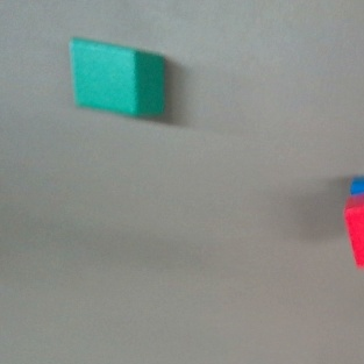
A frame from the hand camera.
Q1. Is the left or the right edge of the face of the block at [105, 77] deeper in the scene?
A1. Left

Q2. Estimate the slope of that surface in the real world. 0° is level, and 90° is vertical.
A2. 1 degree

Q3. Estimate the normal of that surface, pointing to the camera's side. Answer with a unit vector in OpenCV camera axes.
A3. x=-0.36, y=0.19, z=-0.91

